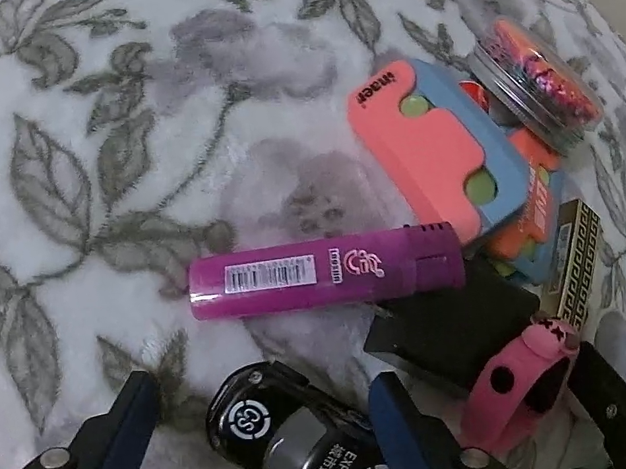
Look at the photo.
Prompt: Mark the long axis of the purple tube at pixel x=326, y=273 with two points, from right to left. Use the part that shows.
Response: x=462, y=252 and x=189, y=294

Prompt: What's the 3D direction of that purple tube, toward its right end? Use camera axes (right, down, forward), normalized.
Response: (0.98, -0.17, -0.09)

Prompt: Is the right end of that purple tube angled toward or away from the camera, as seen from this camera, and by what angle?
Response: Toward the camera by 4°

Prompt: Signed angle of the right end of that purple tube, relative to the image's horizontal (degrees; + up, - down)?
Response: 9

